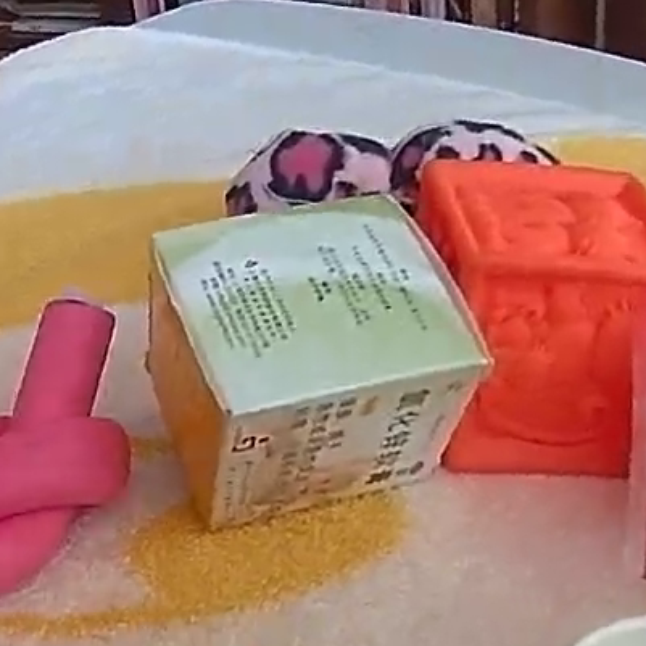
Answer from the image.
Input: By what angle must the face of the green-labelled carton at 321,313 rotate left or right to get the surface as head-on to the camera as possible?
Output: Turn it left by 11°
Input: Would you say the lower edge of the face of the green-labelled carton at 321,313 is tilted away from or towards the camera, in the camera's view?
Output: Towards
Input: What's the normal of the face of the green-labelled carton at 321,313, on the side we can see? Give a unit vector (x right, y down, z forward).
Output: x=0.15, y=-0.62, z=-0.77
